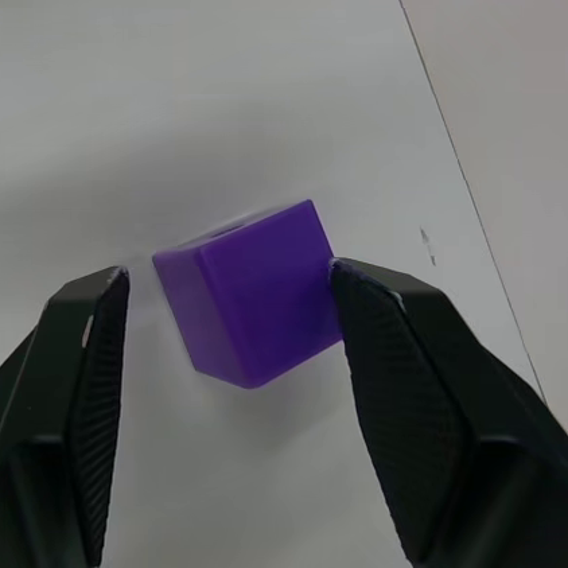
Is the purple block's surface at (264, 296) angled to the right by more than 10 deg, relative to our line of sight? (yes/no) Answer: yes
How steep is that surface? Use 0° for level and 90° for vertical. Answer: 2 deg
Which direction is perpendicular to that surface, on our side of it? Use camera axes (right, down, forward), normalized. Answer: (0.52, -0.06, -0.85)
